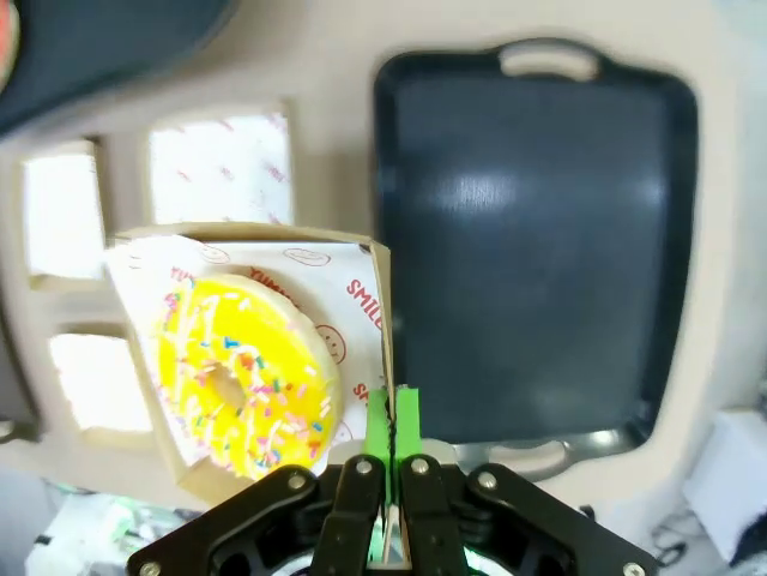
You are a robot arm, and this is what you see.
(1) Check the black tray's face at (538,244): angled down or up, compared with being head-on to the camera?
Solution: Down.
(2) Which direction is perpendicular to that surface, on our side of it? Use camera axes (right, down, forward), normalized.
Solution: (-0.03, 0.31, -0.95)
